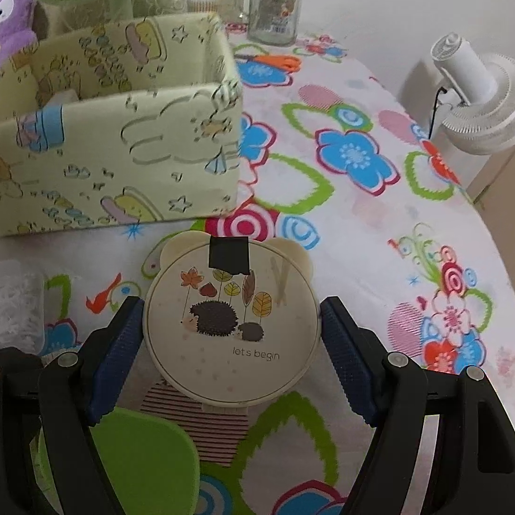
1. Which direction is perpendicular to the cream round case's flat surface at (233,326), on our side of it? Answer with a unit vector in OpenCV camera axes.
(0.08, -0.44, -0.90)
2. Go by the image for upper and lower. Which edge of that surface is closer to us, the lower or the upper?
Lower
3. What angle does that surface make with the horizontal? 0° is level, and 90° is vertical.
2 degrees
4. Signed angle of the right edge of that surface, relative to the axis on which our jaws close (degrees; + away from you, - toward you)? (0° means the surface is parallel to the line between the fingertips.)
0
